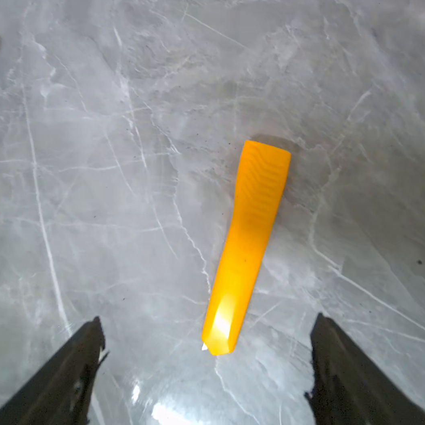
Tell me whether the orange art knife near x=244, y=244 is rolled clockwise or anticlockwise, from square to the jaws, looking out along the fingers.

Clockwise

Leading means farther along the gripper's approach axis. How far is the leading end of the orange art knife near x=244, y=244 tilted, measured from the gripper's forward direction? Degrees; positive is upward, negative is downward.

59

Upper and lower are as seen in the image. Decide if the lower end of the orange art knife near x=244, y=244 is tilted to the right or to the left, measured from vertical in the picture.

To the left

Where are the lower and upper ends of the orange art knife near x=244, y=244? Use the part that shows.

x=215, y=356 and x=271, y=145

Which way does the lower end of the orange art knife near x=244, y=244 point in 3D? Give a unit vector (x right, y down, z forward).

x=-0.28, y=0.96, z=0.01

